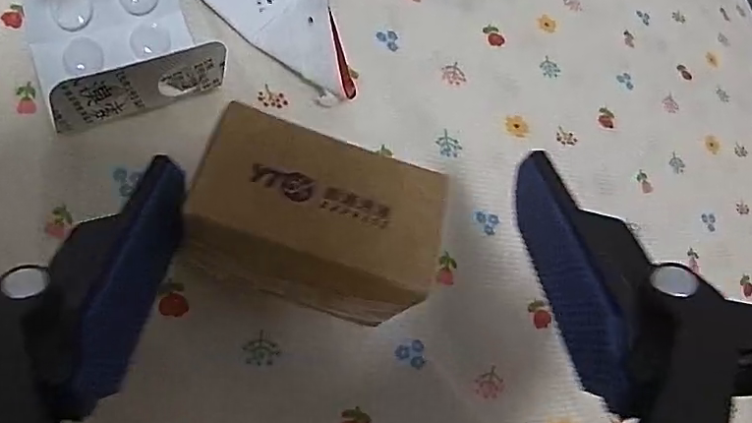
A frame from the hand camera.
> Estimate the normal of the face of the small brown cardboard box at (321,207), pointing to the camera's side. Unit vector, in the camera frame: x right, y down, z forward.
x=0.34, y=-0.33, z=-0.88
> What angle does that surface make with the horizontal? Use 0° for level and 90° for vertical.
0°.
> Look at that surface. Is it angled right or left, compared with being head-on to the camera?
Right.
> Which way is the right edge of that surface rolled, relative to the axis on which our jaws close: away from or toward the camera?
Away from the camera.
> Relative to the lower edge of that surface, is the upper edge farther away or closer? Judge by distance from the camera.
Farther away.
